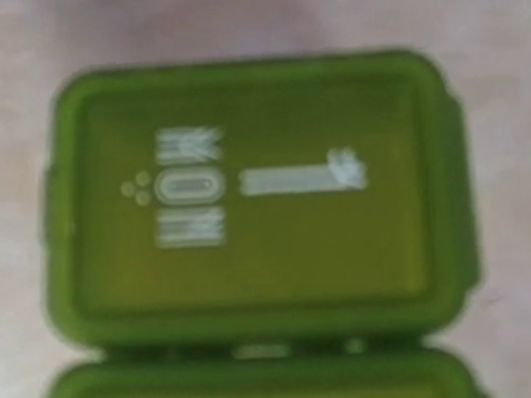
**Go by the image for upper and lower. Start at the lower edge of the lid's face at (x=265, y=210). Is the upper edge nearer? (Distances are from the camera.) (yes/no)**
No.

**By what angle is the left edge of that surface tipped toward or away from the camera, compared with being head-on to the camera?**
4 degrees away.

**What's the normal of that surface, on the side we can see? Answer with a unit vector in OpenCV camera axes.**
(-0.07, -0.31, -0.95)

